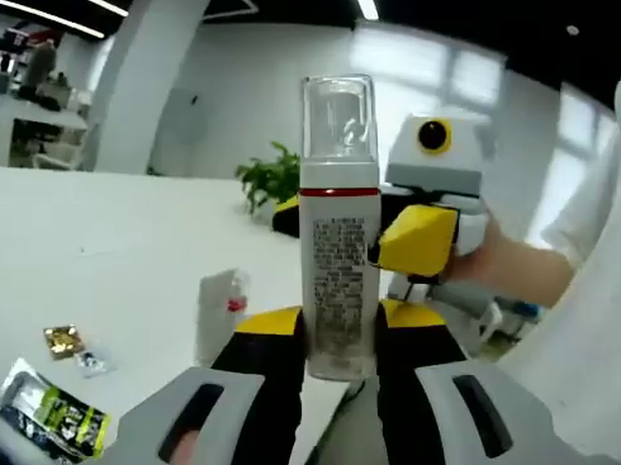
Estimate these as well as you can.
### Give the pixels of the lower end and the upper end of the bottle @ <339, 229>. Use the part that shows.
<338, 380> and <336, 75>

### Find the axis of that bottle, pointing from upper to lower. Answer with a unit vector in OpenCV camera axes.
(0.02, 0.98, 0.21)

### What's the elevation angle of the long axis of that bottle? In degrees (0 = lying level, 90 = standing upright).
70 degrees

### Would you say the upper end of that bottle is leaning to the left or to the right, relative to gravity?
left

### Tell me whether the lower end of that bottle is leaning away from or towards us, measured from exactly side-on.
away

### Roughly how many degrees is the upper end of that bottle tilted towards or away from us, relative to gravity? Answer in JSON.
{"direction": "away", "degrees": 1}

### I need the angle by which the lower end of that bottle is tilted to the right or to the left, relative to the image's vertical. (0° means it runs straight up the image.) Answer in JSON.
{"direction": "none", "degrees": 0}

